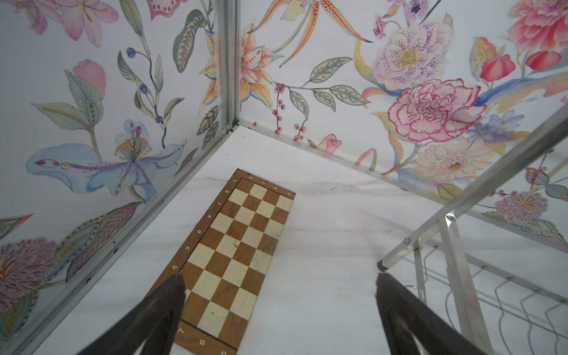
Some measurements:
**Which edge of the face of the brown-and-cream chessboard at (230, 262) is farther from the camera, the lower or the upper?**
the upper edge

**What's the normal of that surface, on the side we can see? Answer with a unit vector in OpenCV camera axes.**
x=0.20, y=-0.65, z=-0.73

